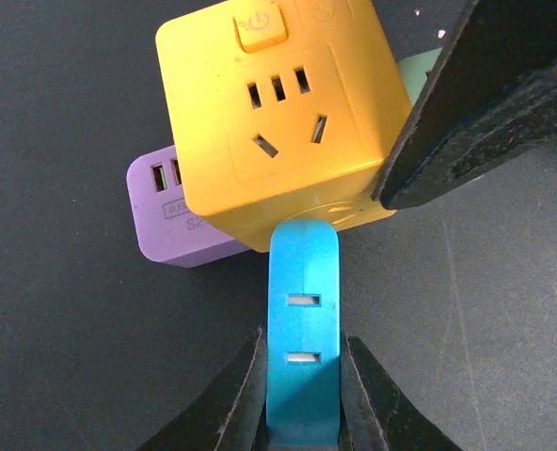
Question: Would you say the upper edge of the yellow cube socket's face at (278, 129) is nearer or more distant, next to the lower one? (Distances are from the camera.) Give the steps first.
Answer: Normal (right, down, forward): x=-0.19, y=-0.20, z=-0.96
Result: More distant.

